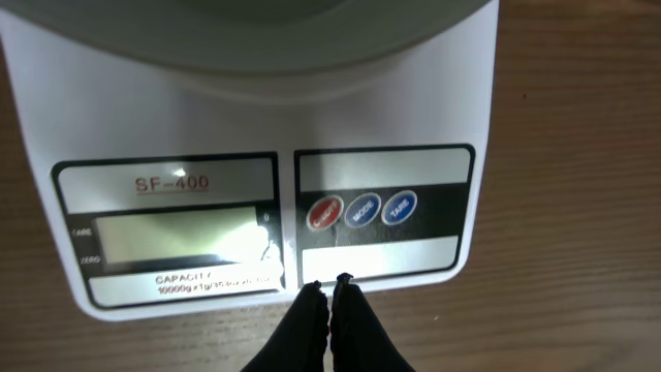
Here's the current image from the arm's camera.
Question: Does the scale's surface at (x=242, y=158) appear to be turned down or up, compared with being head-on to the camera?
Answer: down

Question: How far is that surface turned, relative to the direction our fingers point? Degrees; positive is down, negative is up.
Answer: -8

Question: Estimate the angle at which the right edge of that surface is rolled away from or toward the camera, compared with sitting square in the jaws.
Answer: away by 11°

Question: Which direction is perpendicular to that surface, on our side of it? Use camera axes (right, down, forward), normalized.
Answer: (0.19, 0.31, -0.93)

